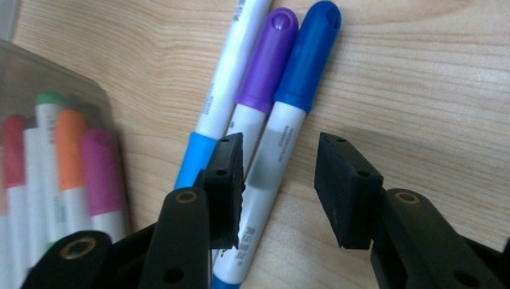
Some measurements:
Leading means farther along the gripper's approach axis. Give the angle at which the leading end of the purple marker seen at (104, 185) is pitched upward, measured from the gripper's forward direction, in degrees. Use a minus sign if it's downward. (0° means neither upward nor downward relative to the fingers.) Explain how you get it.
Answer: Ends: upper (97, 128); lower (112, 242)
Axis, lower to upper (right, down, forward): (-0.22, -0.96, 0.16)
Fingers: (-0.01, -0.31, 0.95)
Result: 62
